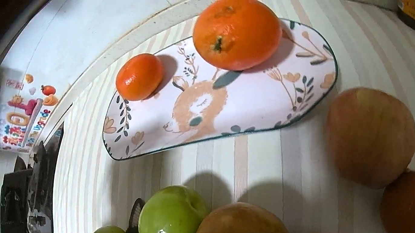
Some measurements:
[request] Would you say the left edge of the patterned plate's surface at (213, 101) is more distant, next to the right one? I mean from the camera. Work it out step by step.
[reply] Normal (right, down, forward): [-0.46, -0.47, -0.75]
Result: yes
